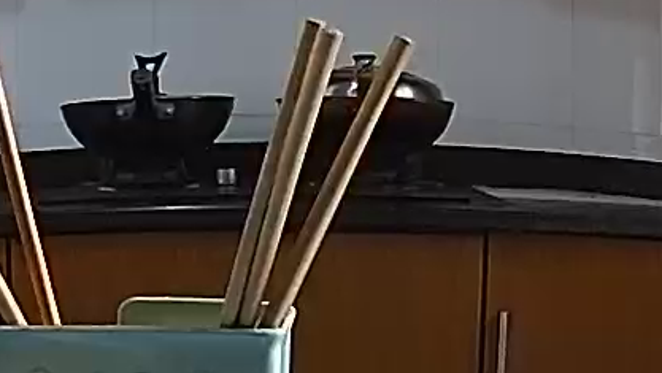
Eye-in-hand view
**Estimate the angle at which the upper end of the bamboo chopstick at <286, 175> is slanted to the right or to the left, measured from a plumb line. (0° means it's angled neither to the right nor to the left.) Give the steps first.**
Ends: upper <328, 26>; lower <245, 326>
Axis, lower to upper (right, down, forward): [0.27, -0.90, -0.35]
Up: [0.02, -1.00, -0.04]
Result: 15° right.

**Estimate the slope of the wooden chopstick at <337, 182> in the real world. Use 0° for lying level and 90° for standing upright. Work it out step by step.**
Ends: lower <271, 328>; upper <403, 37>
Axis, upper to lower (right, down, forward): [-0.40, 0.90, 0.15]
Up: [0.02, -1.00, -0.04]
Result: 66°.

